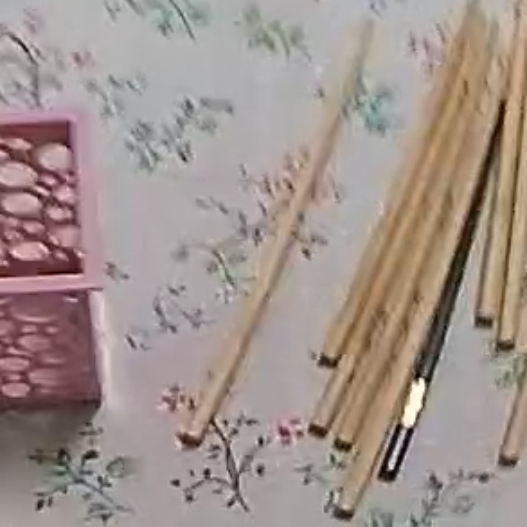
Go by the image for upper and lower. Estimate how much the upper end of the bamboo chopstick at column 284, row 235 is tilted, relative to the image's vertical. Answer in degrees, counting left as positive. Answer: -23
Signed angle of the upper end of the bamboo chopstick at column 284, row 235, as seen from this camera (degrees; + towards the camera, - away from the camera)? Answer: -33
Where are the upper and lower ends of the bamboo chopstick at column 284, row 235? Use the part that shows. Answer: column 368, row 19 and column 189, row 445
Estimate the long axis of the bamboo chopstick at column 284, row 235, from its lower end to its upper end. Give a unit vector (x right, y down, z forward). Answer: (0.32, -0.81, 0.49)
